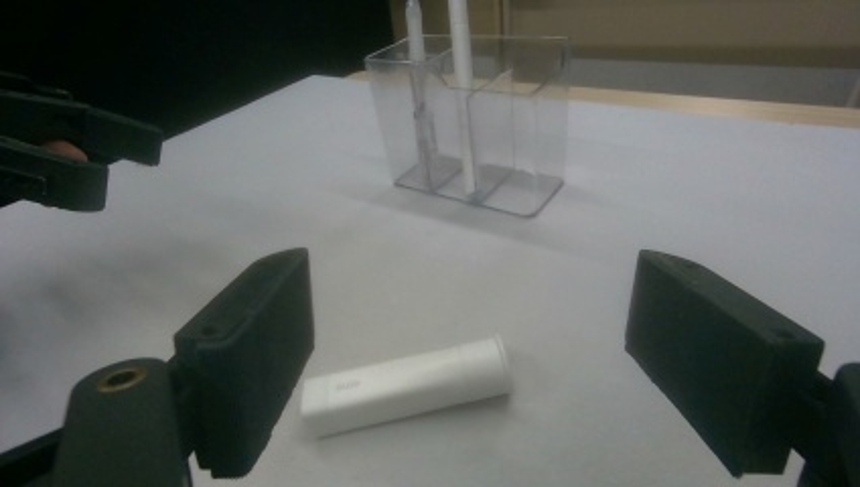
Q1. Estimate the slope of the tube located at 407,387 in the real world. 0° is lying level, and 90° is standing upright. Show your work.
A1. Ends: right 508,364; left 300,412
Axis, left to right (right, down, forward): [0.97, -0.23, 0.00]
Up: [-0.14, -0.79, -0.60]
Result: 2°

